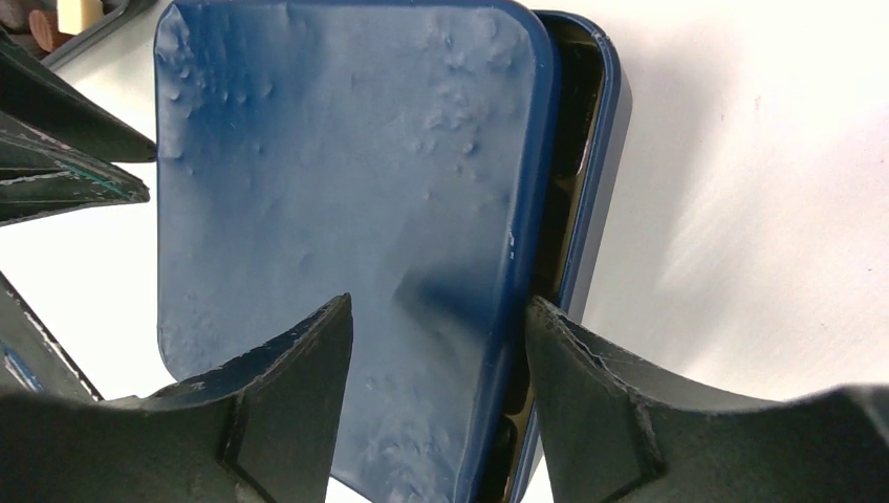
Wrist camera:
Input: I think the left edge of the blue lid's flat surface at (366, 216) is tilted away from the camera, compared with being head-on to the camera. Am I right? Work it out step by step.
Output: Normal (right, down, forward): x=-0.46, y=0.12, z=-0.88
Result: Yes.
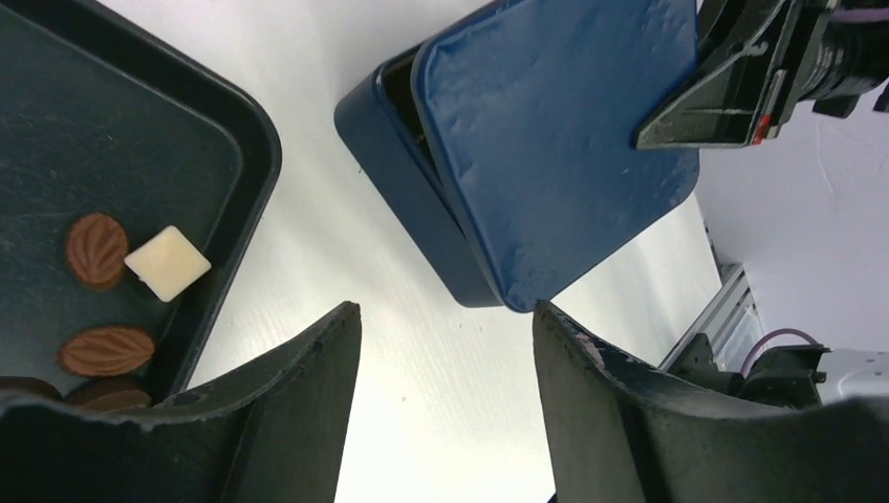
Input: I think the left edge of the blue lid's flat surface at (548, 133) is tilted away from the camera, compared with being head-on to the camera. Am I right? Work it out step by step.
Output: Normal (right, down, forward): x=0.44, y=0.36, z=-0.82
Result: No.
